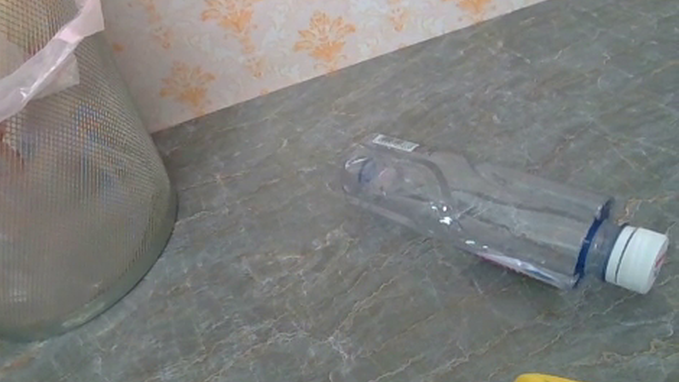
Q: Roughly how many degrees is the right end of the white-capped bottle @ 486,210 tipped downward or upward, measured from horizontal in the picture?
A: 20° down
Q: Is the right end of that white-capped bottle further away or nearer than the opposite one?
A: Nearer
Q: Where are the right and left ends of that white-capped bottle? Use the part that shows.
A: 658,272 and 347,160
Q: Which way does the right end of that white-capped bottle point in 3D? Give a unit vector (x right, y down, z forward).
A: (0.78, 0.32, -0.53)
